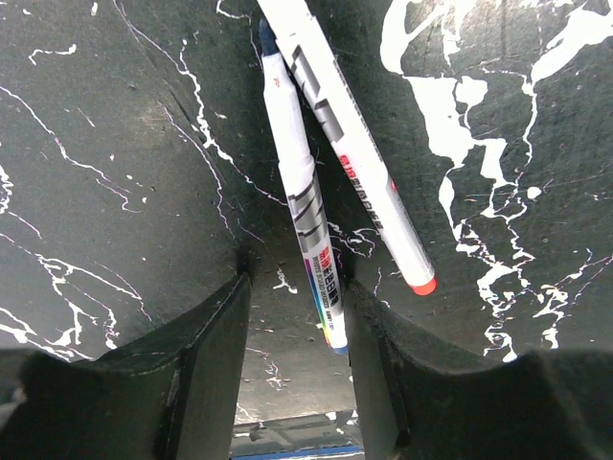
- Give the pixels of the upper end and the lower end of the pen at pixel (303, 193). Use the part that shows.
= (260, 20) and (342, 353)
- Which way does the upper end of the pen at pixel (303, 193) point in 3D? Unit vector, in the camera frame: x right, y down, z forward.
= (-0.20, -0.77, -0.61)
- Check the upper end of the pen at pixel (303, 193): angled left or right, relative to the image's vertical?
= Left.
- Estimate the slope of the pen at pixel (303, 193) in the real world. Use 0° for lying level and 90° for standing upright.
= 5 deg.
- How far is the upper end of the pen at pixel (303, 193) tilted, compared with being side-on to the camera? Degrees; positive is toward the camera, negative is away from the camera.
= 39
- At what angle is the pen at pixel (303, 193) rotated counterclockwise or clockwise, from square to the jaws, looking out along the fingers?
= 12 deg counterclockwise.
